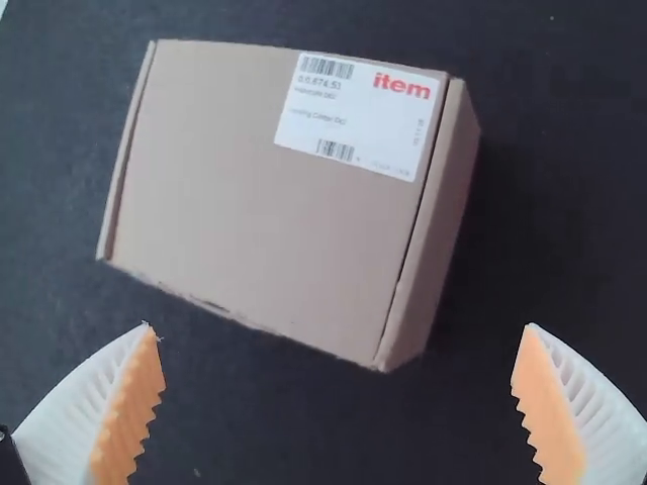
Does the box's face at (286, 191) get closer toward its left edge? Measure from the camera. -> no
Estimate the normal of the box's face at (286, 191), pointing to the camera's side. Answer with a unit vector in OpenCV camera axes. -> [-0.34, -0.05, -0.94]
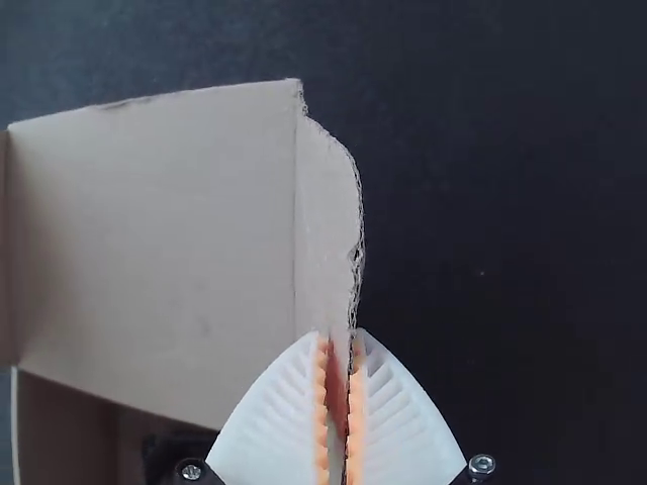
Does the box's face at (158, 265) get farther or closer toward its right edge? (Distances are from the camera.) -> closer
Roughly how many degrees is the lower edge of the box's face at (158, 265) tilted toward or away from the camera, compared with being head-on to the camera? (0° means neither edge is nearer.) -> 7 degrees away
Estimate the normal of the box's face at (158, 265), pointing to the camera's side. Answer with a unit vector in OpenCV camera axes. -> [-0.36, 0.06, -0.93]
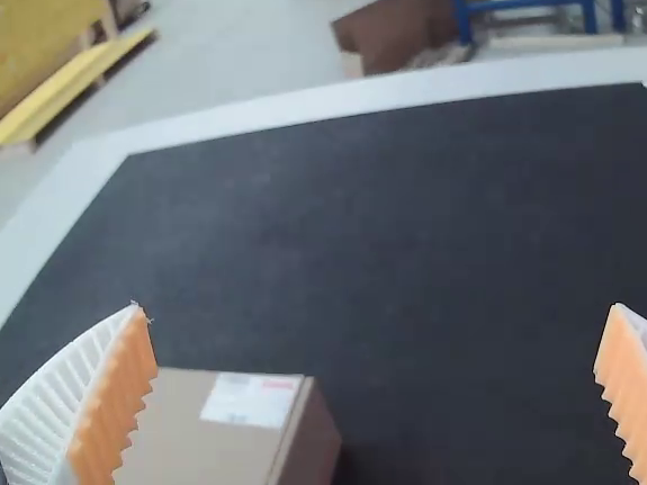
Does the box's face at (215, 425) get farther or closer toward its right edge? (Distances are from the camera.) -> closer
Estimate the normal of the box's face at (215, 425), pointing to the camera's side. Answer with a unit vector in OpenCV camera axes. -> [-0.26, -0.78, -0.57]
